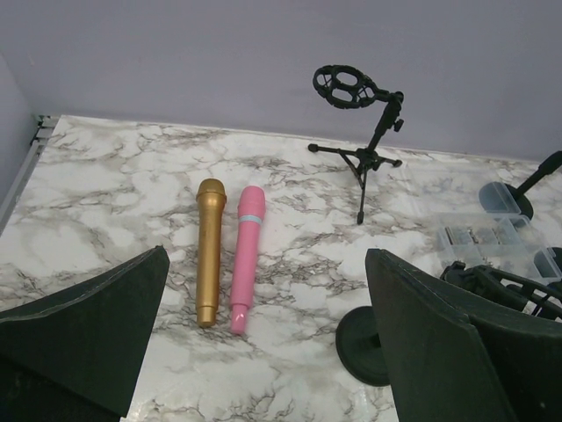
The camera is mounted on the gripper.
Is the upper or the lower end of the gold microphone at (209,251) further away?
the upper end

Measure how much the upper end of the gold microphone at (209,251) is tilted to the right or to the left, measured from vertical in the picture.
3° to the right

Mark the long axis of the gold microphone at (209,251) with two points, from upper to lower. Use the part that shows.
(212,178) and (205,327)

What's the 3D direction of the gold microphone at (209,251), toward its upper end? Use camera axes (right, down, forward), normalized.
[-0.06, -0.86, 0.51]

